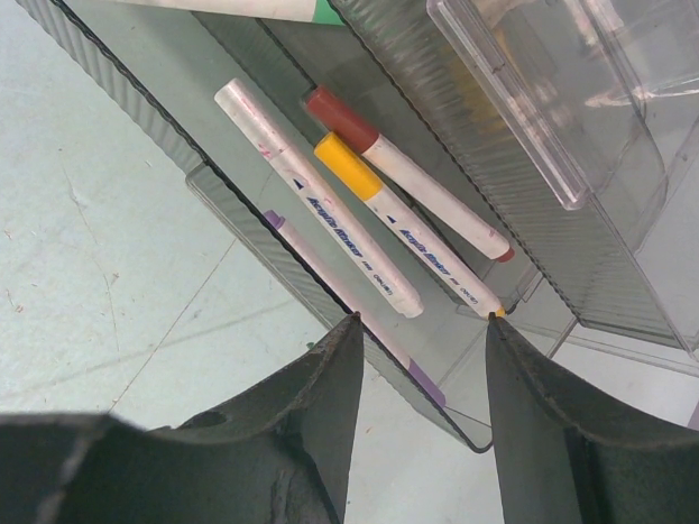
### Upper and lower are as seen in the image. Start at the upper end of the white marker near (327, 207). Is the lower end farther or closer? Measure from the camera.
Farther

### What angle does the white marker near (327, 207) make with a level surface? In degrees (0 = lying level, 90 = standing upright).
3 degrees

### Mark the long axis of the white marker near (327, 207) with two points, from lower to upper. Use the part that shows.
(418, 314) and (224, 86)

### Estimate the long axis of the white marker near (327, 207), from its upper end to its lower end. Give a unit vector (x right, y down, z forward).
[0.63, 0.73, 0.25]

